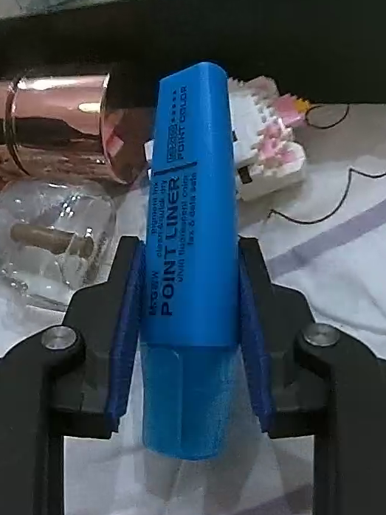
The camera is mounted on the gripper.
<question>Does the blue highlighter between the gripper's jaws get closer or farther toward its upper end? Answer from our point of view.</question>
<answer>farther</answer>
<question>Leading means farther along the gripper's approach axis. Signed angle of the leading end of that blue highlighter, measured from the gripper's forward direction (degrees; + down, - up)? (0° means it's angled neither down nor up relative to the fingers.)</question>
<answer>-52</answer>
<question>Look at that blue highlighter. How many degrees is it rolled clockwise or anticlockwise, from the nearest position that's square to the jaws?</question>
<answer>2° clockwise</answer>
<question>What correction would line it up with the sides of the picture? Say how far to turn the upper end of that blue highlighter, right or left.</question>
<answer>turn it 1° left</answer>
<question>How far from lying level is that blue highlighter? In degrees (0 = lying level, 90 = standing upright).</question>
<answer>14°</answer>
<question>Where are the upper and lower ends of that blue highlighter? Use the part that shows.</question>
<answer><196, 62> and <186, 459></answer>
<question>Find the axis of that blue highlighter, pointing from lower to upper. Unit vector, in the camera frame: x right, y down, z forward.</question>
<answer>[0.02, -0.99, 0.14]</answer>
